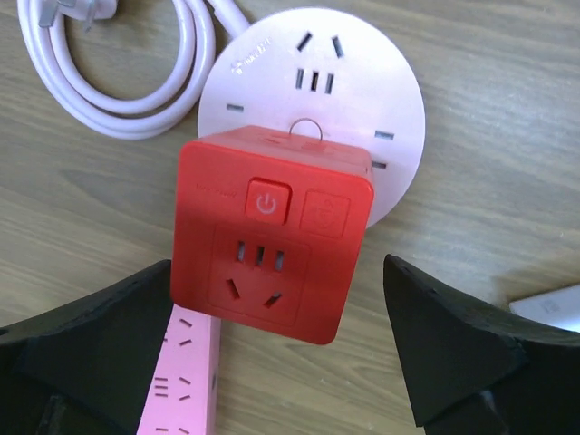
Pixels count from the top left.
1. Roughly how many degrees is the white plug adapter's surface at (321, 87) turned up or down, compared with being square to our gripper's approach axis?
Up by 32 degrees.
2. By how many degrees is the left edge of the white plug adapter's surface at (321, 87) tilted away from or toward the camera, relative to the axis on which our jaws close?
Away by 10 degrees.
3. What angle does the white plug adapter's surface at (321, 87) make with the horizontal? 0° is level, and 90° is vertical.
0 degrees.
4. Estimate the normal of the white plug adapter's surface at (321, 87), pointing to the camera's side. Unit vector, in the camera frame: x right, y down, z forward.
[-0.18, 0.31, -0.93]
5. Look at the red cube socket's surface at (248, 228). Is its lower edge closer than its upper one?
No.
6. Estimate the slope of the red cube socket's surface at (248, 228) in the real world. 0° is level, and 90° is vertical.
2 degrees.
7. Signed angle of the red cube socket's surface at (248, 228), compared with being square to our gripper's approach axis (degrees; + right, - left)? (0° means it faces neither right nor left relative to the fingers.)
-11
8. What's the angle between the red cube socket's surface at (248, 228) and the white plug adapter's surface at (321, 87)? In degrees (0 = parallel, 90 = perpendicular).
2 degrees.
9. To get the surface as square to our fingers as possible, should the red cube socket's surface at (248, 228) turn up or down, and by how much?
Turn it down by 30 degrees.
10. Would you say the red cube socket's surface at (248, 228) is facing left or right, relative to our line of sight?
Left.
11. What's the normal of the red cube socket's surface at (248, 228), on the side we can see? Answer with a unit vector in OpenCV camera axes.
[-0.17, 0.33, -0.93]
